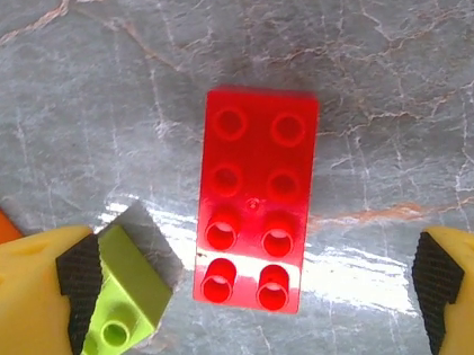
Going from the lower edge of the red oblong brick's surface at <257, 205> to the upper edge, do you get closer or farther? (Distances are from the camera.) Closer.
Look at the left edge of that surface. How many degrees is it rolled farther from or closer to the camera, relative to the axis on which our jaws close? Farther by 6 degrees.
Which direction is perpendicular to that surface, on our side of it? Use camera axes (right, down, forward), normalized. (-0.14, 0.29, -0.95)
